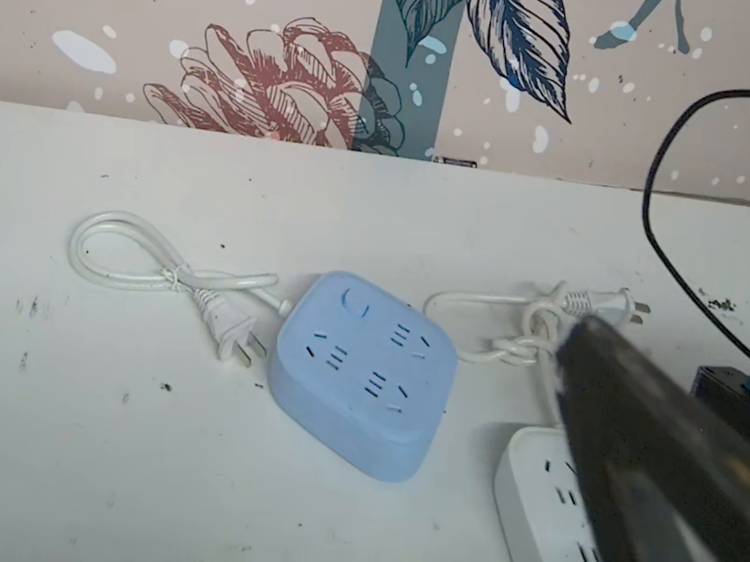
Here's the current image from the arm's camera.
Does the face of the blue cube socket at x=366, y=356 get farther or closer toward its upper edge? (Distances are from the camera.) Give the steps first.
Normal (right, down, forward): (0.26, -0.71, -0.65)
Result: Farther
